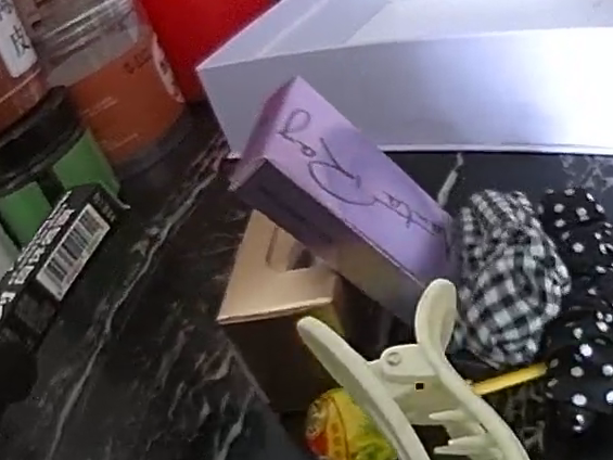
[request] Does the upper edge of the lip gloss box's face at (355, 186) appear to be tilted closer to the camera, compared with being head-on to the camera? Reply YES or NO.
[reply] NO
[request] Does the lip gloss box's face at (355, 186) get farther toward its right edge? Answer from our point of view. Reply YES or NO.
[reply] YES
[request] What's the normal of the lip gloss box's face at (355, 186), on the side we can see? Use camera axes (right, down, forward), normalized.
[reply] x=0.62, y=-0.50, z=-0.60
